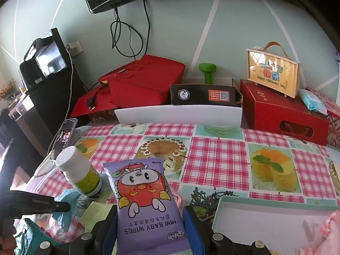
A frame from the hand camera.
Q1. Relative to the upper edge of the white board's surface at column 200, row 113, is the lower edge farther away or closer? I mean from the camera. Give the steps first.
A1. Normal (right, down, forward): [-0.30, 0.35, -0.89]
Result: Farther away.

